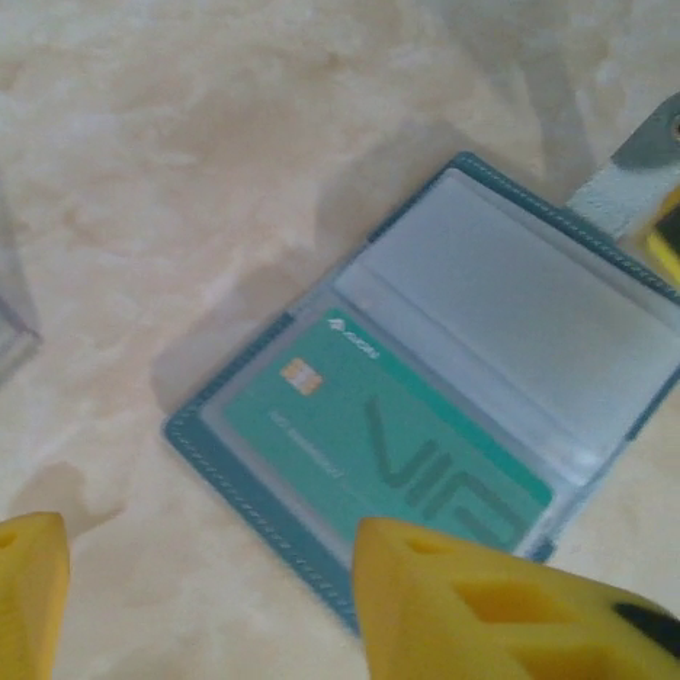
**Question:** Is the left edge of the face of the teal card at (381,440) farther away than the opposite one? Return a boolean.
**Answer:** False

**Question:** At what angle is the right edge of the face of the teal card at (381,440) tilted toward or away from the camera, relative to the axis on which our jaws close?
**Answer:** Toward by 2 deg

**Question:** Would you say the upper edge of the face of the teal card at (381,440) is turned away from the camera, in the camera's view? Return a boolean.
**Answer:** True

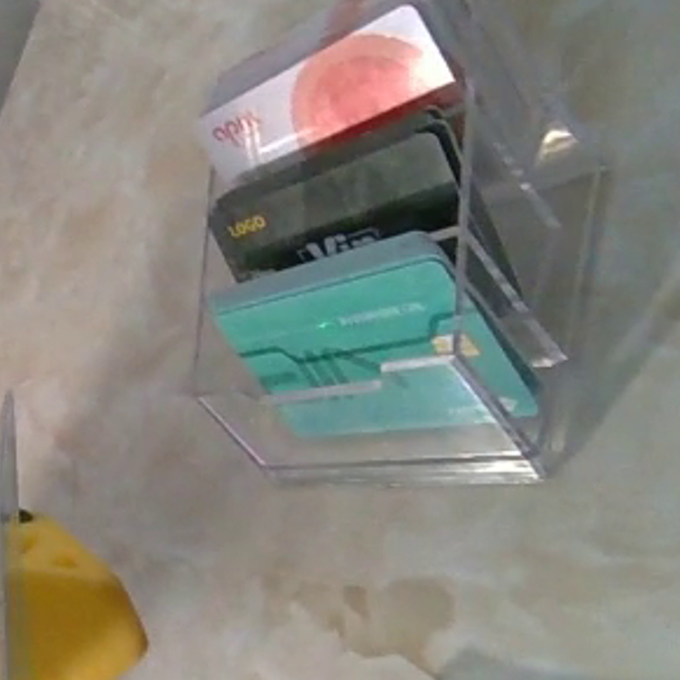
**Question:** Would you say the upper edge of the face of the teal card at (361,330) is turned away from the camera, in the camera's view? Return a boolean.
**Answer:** False

